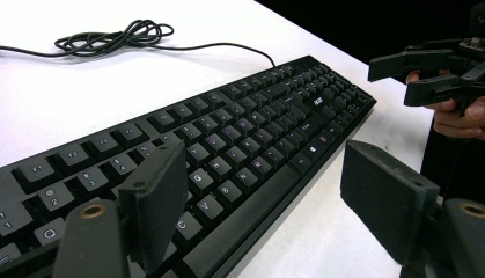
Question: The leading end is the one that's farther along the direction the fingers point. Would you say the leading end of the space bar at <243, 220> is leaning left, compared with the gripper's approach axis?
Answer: no

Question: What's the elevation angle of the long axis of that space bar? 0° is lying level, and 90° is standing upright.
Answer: 0°

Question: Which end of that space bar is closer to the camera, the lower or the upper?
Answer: lower

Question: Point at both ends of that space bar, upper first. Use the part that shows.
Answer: <293, 169> and <187, 277>

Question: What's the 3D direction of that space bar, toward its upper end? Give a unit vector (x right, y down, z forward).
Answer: x=0.62, y=-0.40, z=0.68

